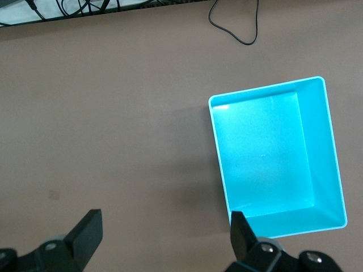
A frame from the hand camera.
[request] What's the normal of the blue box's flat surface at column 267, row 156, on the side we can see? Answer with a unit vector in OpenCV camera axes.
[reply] [-0.06, 0.01, -1.00]
